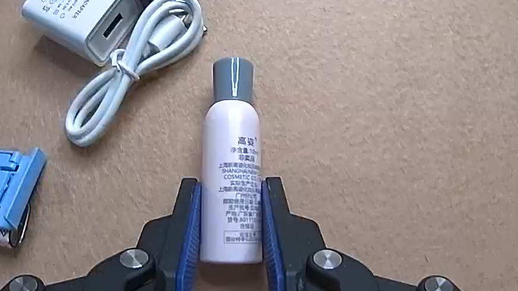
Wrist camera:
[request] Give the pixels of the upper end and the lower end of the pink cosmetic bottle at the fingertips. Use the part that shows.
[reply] (232,57) and (232,264)
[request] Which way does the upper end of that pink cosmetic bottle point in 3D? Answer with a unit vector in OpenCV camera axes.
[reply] x=-0.04, y=-0.87, z=0.48
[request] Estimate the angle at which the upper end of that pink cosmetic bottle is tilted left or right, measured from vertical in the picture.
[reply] 0°
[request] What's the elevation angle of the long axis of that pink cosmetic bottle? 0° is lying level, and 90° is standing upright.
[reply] 14°
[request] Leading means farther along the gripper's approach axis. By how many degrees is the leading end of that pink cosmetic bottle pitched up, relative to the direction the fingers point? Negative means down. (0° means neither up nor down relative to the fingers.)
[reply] 38
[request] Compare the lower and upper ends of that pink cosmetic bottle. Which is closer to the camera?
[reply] the lower end
